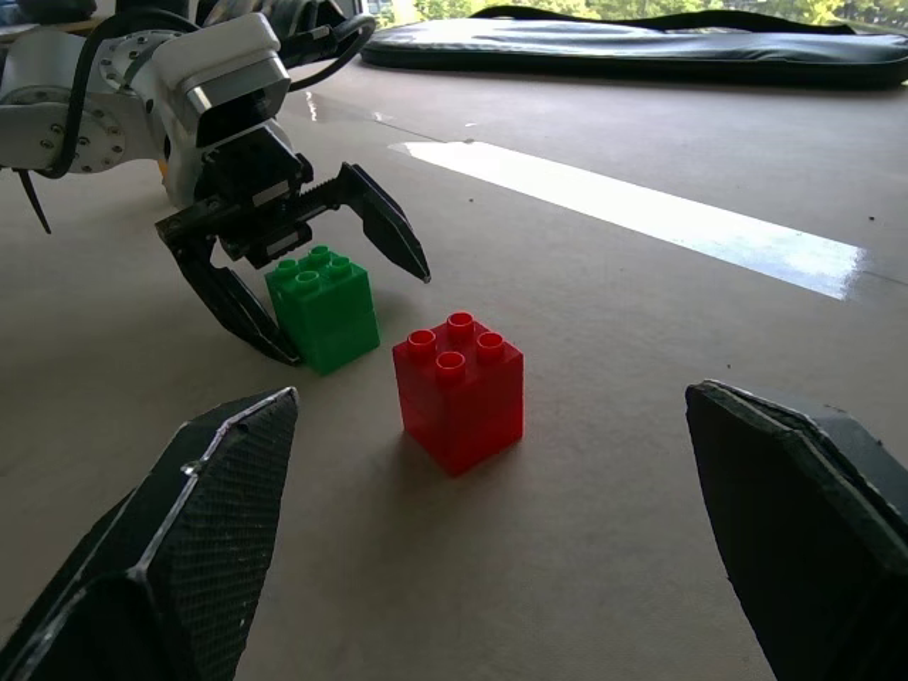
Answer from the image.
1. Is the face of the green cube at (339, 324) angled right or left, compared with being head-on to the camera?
right
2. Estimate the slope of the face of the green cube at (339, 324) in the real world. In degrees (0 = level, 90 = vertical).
86 degrees
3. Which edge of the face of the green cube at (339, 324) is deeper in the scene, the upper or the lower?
lower
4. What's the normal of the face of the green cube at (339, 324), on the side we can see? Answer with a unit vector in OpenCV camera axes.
(0.61, 0.39, -0.69)
